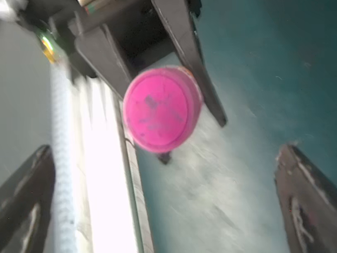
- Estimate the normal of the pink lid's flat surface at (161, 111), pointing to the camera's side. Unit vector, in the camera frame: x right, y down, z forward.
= x=-0.15, y=0.22, z=-0.96
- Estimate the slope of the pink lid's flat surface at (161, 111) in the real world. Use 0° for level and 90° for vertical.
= 30 deg
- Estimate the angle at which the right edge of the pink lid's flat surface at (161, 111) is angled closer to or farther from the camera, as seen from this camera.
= 10 deg closer
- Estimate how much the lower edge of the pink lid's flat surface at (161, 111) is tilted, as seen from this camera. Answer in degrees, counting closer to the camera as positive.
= -11
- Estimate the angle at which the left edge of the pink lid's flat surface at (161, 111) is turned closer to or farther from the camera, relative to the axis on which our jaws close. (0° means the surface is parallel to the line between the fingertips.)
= 10 deg farther
